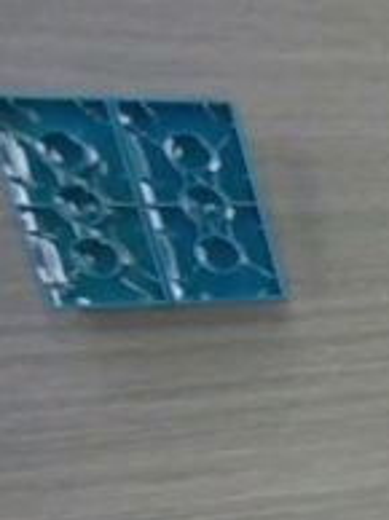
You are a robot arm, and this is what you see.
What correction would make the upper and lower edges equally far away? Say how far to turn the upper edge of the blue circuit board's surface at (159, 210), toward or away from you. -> turn it away from me by 1°
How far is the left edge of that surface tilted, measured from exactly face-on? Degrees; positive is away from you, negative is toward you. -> 4
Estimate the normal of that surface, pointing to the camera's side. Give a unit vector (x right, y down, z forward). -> x=-0.05, y=0.05, z=-1.00
